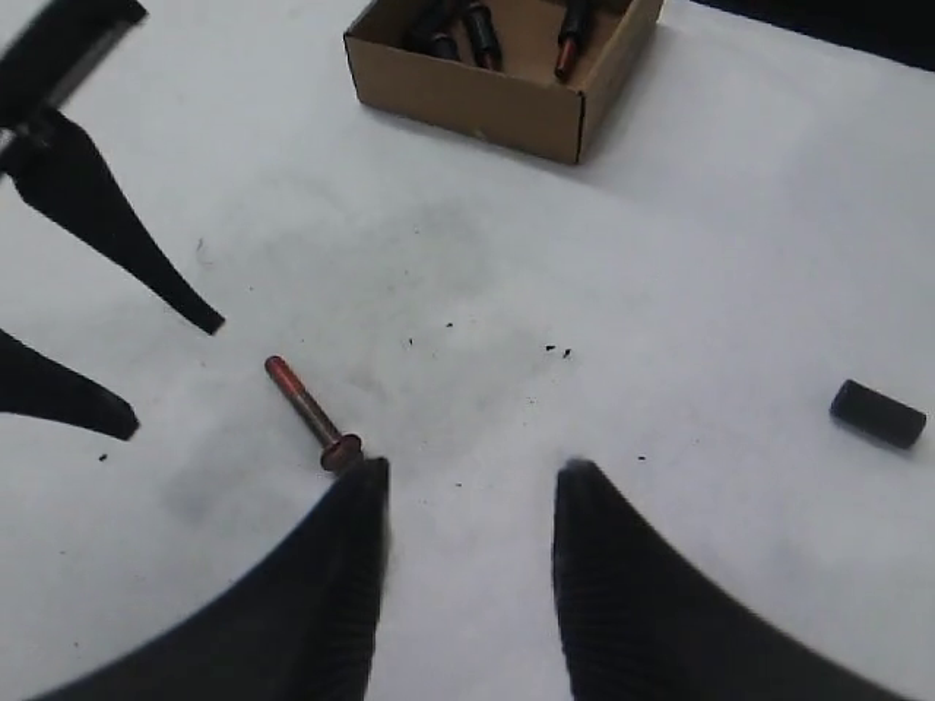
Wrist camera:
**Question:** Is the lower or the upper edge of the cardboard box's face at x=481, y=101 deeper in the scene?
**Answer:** the lower edge

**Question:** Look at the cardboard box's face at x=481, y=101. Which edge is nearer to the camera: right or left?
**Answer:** the right edge

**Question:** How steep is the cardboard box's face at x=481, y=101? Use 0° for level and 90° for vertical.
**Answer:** 90°

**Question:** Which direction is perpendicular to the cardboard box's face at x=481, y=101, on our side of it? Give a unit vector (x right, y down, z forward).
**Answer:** x=-0.43, y=0.79, z=-0.44

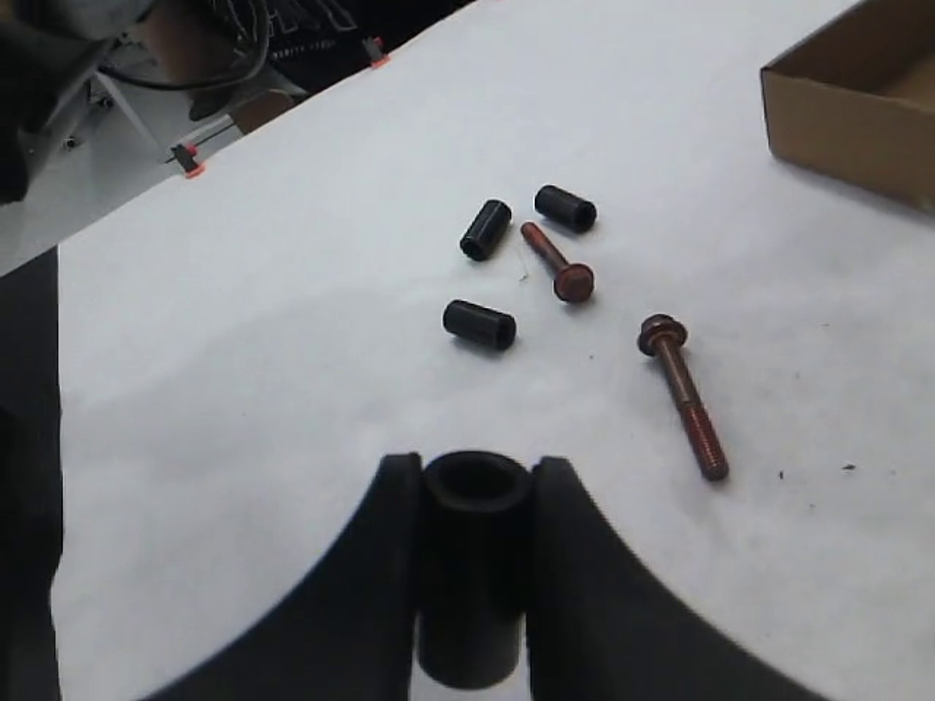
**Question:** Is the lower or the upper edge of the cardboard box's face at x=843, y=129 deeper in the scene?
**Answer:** the lower edge

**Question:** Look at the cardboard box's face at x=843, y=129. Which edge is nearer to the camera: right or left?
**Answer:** the right edge

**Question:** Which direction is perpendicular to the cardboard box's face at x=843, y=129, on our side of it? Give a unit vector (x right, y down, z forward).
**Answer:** x=-0.80, y=0.57, z=-0.18

